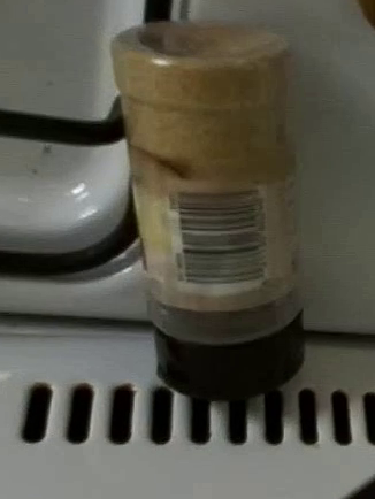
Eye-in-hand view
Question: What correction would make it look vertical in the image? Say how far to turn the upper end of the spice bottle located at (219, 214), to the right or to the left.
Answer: Turn it 6° right.

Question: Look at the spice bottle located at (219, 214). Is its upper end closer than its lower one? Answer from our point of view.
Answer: Yes.

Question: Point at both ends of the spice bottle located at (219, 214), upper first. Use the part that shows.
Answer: (199, 22) and (238, 399)

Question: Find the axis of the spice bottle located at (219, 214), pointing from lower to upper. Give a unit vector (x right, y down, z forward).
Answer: x=-0.10, y=-0.89, z=-0.44

